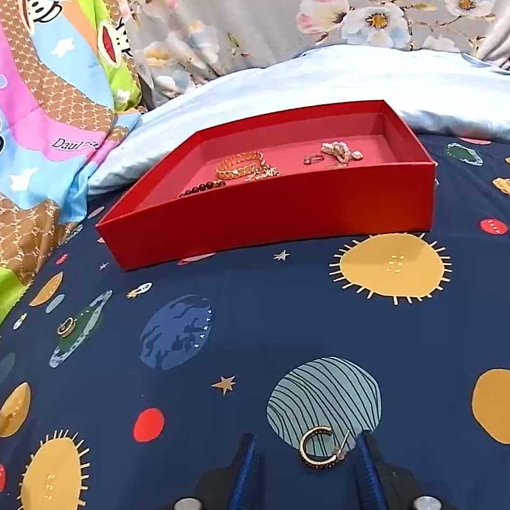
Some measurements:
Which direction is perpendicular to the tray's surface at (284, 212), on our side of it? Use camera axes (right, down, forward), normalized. [-0.16, 0.62, -0.77]
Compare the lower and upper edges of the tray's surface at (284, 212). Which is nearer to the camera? Upper.
